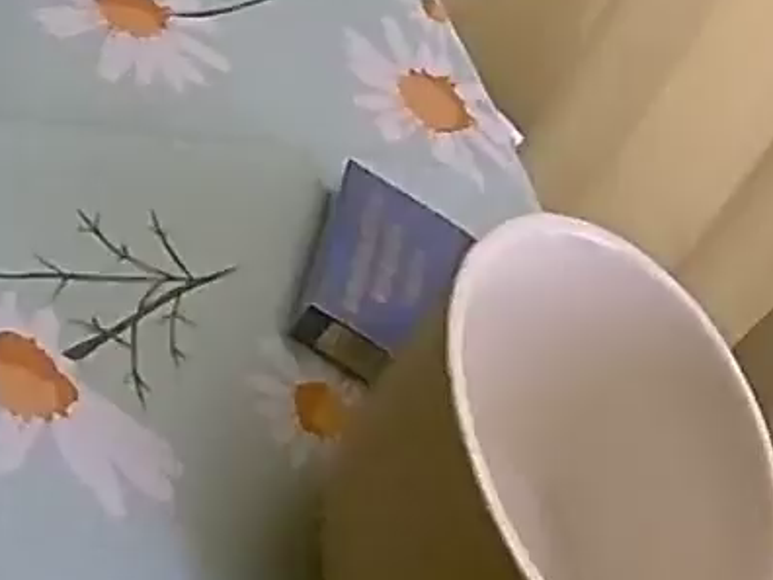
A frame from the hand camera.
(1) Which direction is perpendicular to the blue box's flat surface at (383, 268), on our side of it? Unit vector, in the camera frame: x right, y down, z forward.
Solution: (0.50, -0.58, -0.64)
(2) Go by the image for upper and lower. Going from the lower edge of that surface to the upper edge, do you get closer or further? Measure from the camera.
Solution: further
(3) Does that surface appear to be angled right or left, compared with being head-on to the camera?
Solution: right
